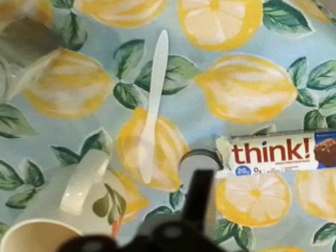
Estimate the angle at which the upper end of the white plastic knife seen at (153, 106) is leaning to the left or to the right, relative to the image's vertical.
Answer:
Right by 8 deg
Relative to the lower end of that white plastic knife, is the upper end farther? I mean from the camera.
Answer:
No
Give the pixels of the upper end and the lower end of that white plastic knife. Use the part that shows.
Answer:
(164, 30) and (141, 182)
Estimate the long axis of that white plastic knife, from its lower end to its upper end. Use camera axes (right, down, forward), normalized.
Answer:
x=0.15, y=-0.89, z=-0.43
